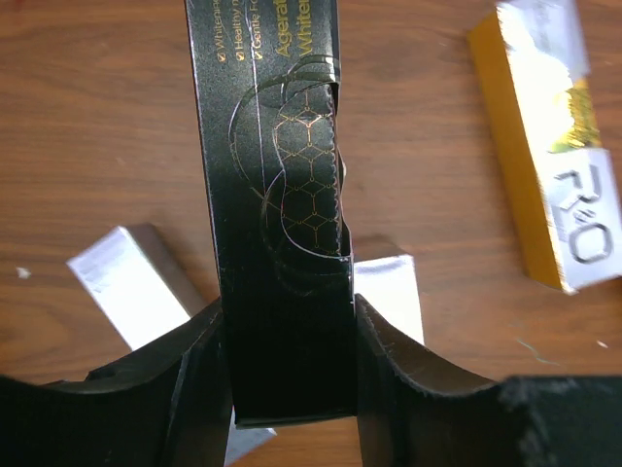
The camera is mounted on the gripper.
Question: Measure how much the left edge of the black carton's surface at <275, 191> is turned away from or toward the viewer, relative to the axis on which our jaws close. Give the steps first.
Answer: Normal (right, down, forward): x=0.01, y=0.13, z=-0.99
Line between the fingertips: x=1.00, y=0.00, z=0.00
Result: Toward the viewer by 1°

